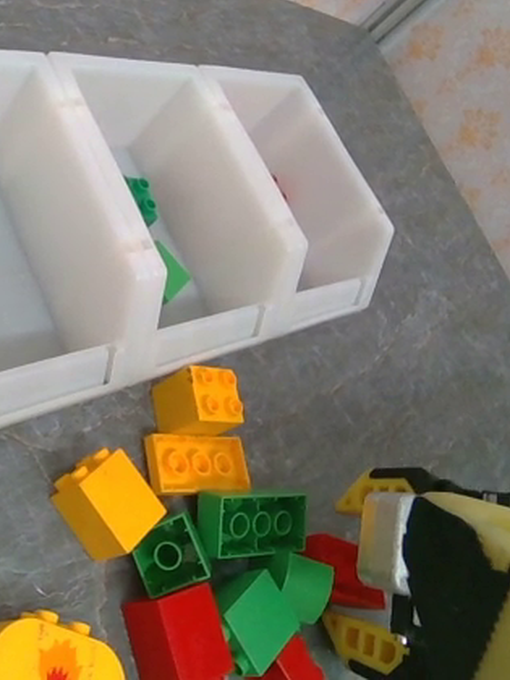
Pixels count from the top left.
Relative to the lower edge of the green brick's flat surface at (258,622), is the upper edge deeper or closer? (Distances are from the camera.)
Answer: Deeper.
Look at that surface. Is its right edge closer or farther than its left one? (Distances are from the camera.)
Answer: Farther.
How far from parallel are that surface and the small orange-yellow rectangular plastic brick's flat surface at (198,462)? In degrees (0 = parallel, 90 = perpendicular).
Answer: 7 degrees.
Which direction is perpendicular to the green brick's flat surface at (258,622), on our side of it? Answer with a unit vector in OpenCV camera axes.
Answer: (0.66, -0.43, -0.61)
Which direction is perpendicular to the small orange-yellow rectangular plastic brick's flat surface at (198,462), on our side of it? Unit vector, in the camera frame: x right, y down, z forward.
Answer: (0.68, -0.32, -0.66)
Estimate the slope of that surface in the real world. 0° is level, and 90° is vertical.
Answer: 5 degrees.
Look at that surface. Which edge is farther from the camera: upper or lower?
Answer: The upper edge.
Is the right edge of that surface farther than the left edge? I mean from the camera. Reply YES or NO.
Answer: YES
